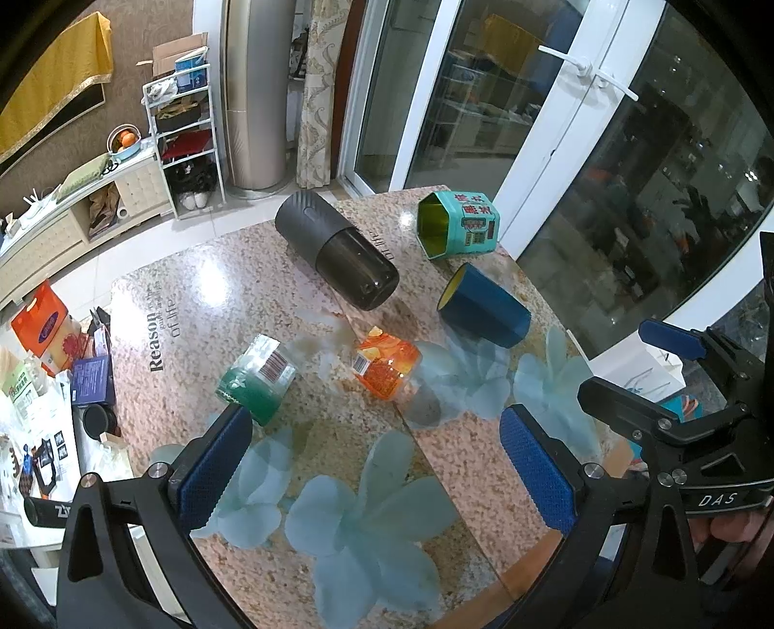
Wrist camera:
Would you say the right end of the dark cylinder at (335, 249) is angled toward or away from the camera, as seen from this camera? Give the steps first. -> Ends: right (385, 299); left (285, 200)
Axis, left to right (right, down, forward): [0.70, 0.71, -0.11]
Result: Toward the camera.
